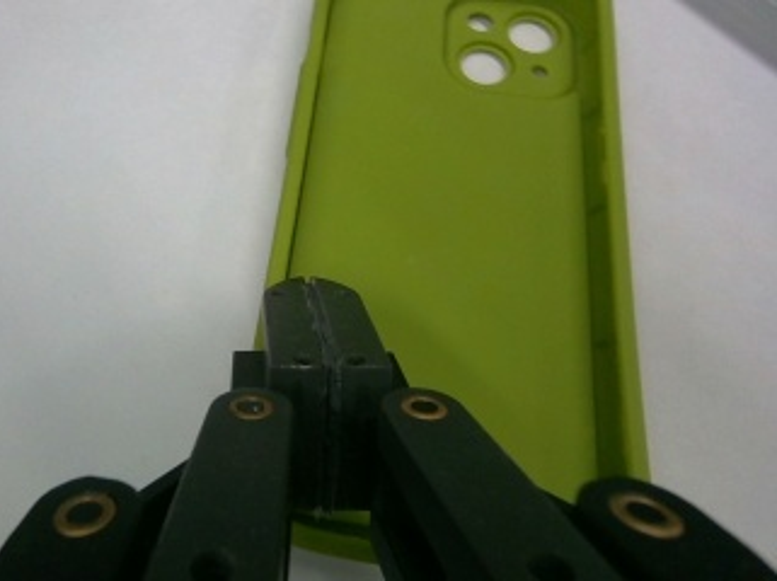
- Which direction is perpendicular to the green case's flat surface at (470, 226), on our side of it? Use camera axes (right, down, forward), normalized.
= [0.18, -0.30, -0.94]
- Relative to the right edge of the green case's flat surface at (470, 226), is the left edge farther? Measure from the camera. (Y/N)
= N
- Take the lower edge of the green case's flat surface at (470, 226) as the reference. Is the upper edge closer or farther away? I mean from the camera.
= farther away
